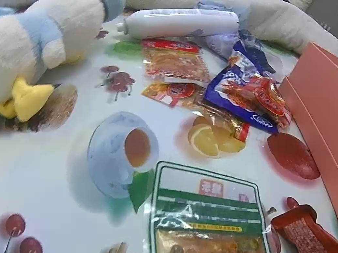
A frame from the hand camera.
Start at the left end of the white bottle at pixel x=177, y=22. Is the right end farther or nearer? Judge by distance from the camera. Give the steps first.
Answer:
Ends: right x=238, y=24; left x=117, y=28
Axis, left to right (right, down, forward): x=0.95, y=-0.17, z=0.25
Result: Farther.
